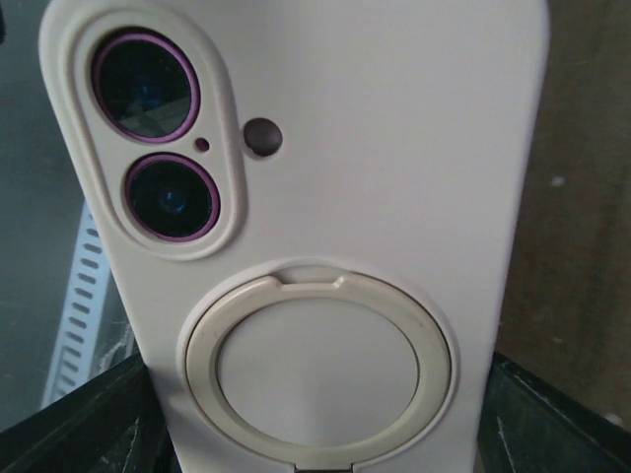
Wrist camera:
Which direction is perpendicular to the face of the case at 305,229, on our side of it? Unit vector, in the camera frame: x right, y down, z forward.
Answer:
x=-0.02, y=0.37, z=-0.93
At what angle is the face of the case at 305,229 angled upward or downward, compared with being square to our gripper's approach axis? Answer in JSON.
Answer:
{"direction": "up", "degrees": 3}
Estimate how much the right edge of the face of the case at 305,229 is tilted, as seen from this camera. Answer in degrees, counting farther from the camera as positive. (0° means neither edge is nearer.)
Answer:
-3
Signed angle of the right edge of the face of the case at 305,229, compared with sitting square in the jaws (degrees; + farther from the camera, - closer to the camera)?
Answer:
0
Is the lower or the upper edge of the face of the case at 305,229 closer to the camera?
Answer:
The upper edge.
